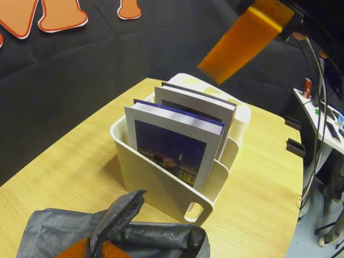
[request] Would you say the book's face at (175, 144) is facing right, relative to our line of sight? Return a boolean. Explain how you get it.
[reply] Normal (right, down, forward): (-0.42, 0.49, -0.77)
Result: false
